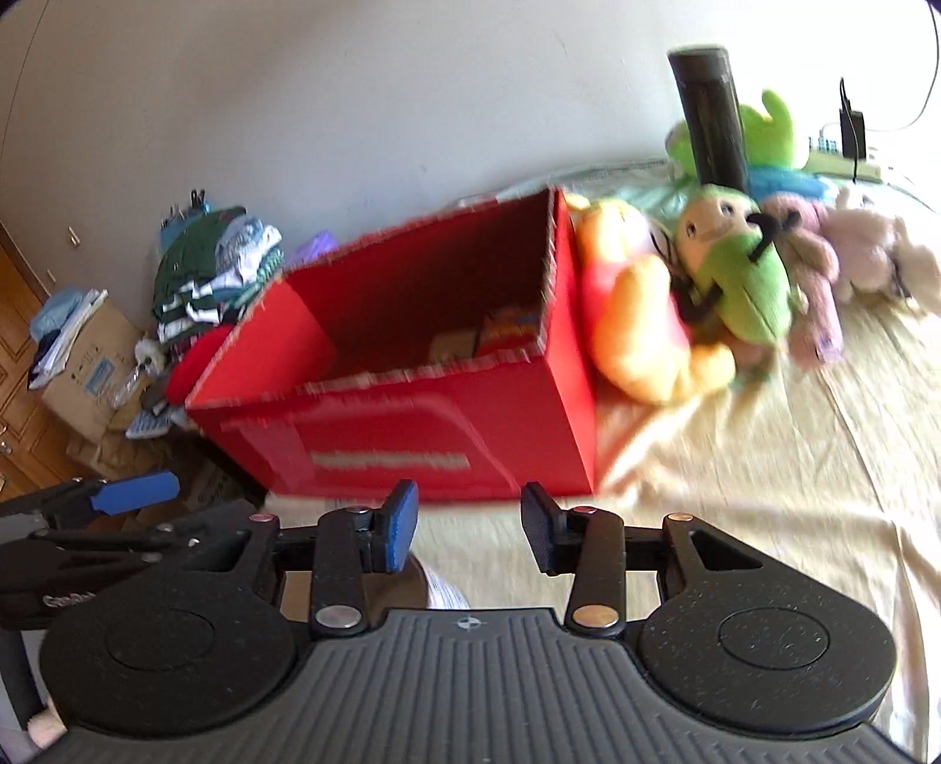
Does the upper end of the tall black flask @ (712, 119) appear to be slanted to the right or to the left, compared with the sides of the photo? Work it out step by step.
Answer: Ends: upper (695, 45); lower (724, 194)
Result: Left
